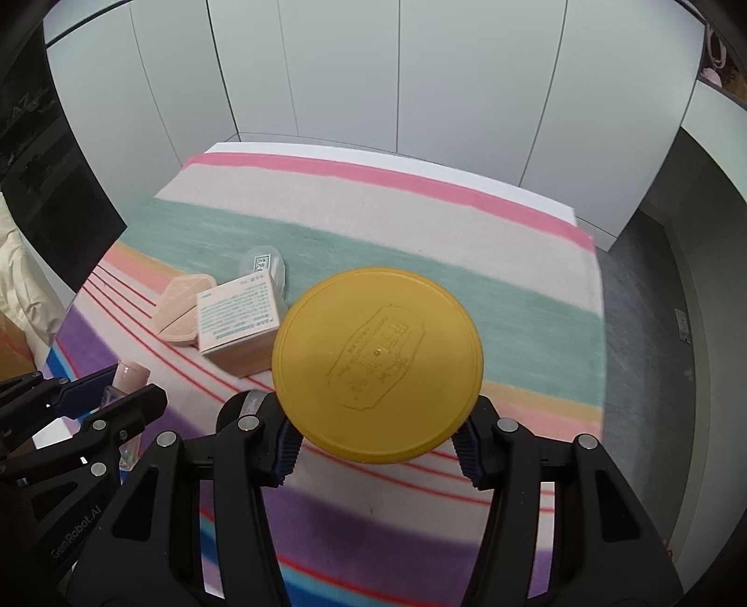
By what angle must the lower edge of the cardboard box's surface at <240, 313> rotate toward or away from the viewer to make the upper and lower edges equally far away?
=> Turn it 31 degrees away from the viewer.
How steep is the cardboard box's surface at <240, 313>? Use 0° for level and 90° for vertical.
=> 1 degree.
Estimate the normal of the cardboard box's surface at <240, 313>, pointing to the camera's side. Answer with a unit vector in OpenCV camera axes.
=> (-0.02, -0.50, -0.87)
